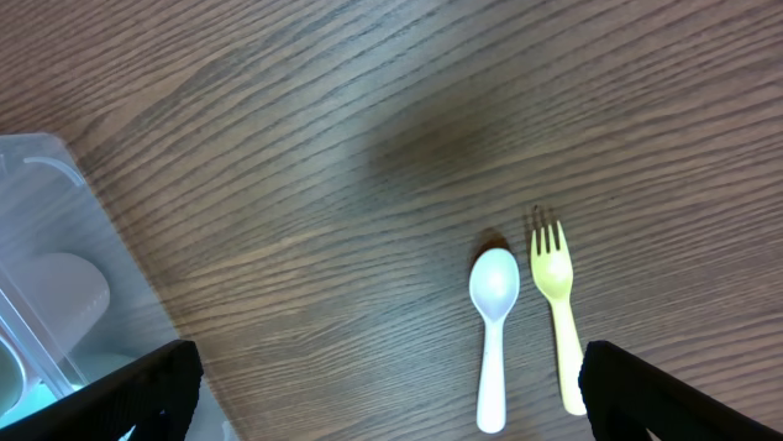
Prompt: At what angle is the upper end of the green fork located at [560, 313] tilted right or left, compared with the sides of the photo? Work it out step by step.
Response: Ends: upper [545, 223]; lower [576, 414]
Result: left by 9 deg

